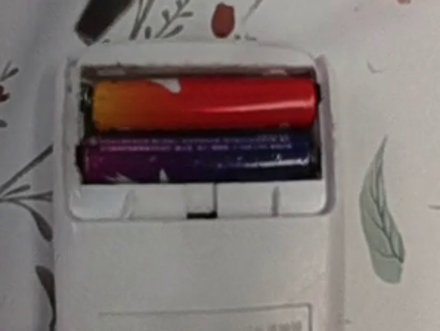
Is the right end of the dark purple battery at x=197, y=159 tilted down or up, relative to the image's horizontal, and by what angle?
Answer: Up by 1 degree
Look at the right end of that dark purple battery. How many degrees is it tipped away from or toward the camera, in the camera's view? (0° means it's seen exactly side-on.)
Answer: Away from the camera by 4 degrees
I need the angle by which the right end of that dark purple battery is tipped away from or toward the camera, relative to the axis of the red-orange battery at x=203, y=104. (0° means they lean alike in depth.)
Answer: Away from the camera by 1 degree
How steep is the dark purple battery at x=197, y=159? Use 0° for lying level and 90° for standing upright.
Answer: 1 degree
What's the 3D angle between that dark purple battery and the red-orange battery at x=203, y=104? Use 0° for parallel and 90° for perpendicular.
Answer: 1 degree
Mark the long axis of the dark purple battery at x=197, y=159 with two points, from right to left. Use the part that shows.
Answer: x=316, y=157 and x=78, y=160
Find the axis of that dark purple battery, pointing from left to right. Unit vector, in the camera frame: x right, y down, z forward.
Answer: (0.99, -0.01, 0.10)
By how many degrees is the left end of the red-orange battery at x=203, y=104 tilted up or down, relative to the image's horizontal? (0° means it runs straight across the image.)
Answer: Down by 1 degree
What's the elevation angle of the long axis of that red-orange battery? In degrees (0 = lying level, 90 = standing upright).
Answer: 0 degrees
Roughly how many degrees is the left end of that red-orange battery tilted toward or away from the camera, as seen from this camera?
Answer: Toward the camera by 3 degrees
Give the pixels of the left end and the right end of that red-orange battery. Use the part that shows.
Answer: x=90, y=105 and x=316, y=103
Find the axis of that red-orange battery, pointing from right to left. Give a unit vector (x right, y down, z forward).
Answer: (-1.00, 0.02, -0.09)
